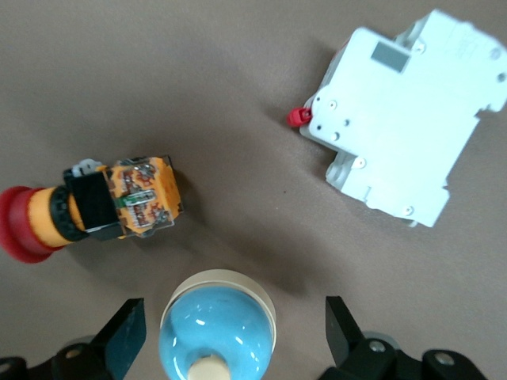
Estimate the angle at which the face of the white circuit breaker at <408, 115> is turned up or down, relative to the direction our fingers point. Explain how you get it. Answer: Normal (right, down, forward): [-0.03, 0.17, -0.98]
Fingers: [0.00, -0.11, 0.99]
Result: down by 3°
